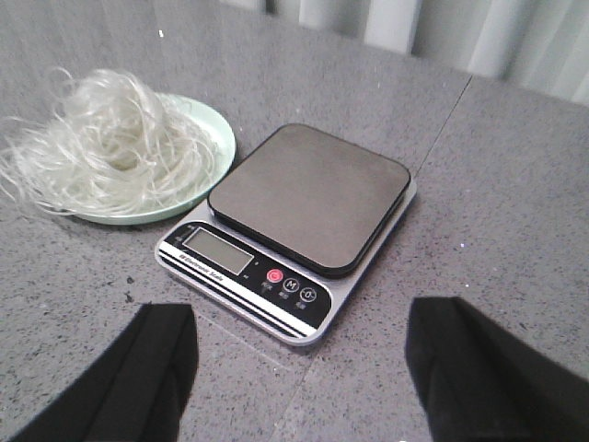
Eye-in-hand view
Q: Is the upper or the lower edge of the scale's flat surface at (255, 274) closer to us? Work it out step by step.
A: Normal (right, down, forward): x=-0.01, y=-0.60, z=-0.80
Result: lower
